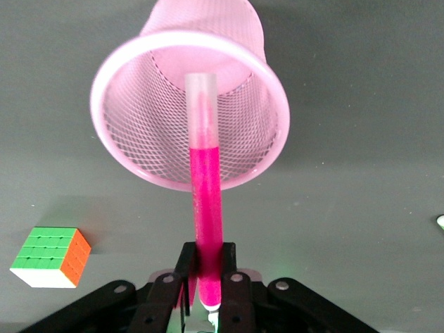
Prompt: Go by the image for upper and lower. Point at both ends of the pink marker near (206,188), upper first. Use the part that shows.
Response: (200,73) and (212,310)

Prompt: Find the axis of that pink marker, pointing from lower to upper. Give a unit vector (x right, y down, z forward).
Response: x=-0.03, y=-0.97, z=-0.24

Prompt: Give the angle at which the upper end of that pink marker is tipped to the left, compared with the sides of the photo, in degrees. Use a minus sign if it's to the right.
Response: 3

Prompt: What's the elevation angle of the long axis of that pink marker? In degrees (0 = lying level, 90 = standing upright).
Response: 32 degrees

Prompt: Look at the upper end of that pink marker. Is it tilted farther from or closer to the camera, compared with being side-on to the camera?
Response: Closer

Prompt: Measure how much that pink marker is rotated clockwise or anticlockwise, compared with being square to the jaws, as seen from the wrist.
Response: 0 degrees

